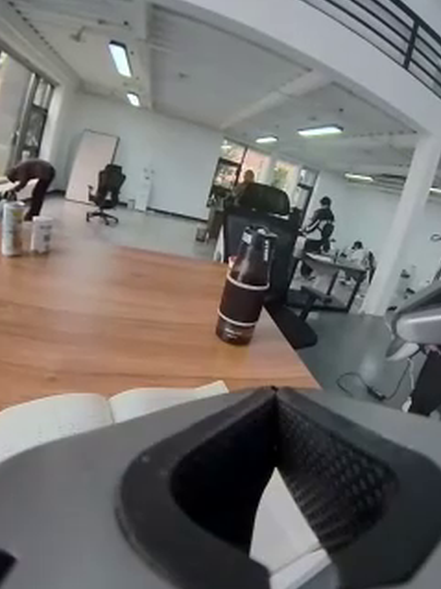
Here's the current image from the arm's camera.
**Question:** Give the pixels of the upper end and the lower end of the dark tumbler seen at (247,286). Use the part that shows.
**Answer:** (263,230) and (230,343)

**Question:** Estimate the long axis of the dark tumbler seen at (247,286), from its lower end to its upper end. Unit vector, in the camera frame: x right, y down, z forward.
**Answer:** [0.24, -0.90, -0.36]

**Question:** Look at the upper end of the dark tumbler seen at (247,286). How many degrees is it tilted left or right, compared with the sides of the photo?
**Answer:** 16 degrees right

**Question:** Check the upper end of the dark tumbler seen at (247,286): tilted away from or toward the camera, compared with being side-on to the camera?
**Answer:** toward

